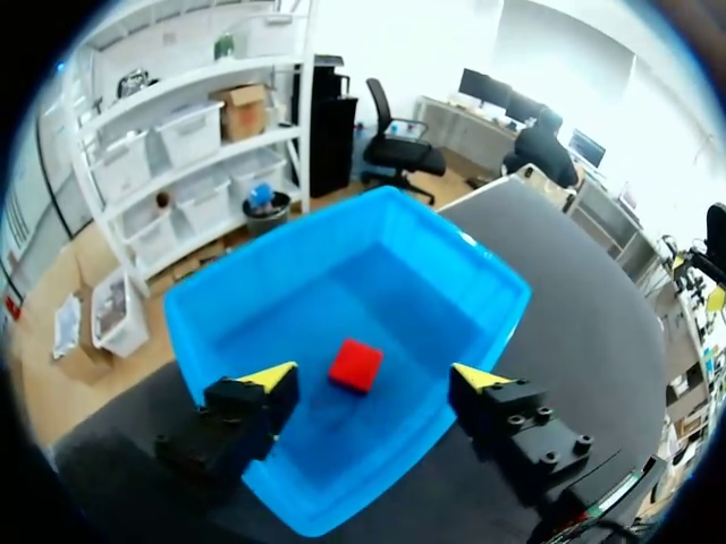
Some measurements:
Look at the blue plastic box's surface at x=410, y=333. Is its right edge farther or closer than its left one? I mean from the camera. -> Farther
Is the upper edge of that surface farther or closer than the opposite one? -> Farther
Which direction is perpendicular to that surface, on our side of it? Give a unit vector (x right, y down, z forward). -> [0.12, -0.64, -0.76]
